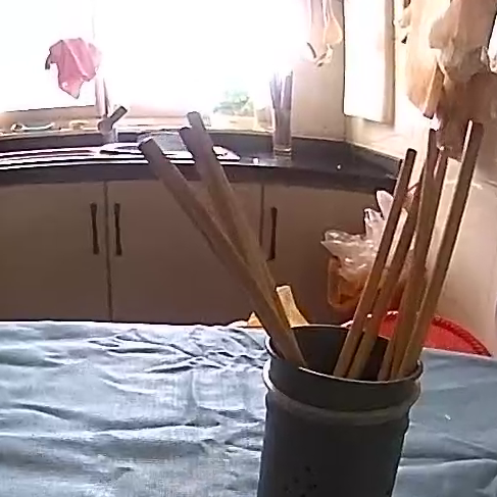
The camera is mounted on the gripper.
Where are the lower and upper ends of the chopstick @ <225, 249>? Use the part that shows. <303, 364> and <141, 140>
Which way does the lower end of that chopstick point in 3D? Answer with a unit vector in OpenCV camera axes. [0.53, 0.79, 0.31]
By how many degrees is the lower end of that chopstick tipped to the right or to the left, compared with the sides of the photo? 36 degrees to the right
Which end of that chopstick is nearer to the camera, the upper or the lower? the upper end
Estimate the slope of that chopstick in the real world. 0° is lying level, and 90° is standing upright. 52 degrees
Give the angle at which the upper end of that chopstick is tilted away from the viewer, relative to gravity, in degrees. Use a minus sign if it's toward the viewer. -8
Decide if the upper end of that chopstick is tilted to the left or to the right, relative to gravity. to the left
